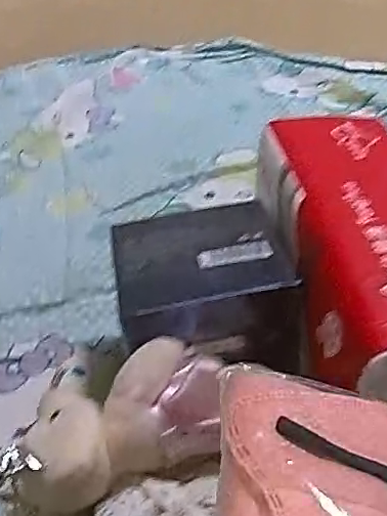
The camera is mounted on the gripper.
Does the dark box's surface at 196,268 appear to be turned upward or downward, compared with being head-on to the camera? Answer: Upward
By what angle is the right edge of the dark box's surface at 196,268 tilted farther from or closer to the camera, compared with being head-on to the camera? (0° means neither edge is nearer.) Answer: Closer to the camera by 9 degrees
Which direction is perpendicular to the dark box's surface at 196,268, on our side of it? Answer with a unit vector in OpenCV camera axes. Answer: [-0.10, -0.81, -0.57]
